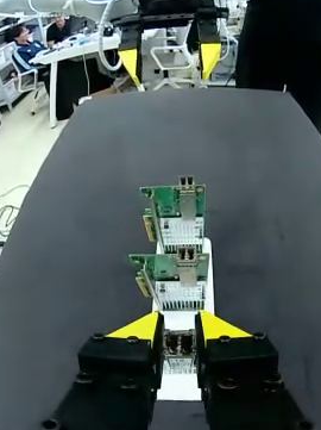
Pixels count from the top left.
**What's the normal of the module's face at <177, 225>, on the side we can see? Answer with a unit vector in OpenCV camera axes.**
(-0.12, 0.75, -0.65)

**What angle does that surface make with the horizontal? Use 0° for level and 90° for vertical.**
86°

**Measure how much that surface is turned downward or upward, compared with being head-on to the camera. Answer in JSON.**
{"direction": "down", "degrees": 51}

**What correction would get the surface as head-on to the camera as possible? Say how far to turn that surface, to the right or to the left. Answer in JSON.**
{"turn": "right", "degrees": 7}

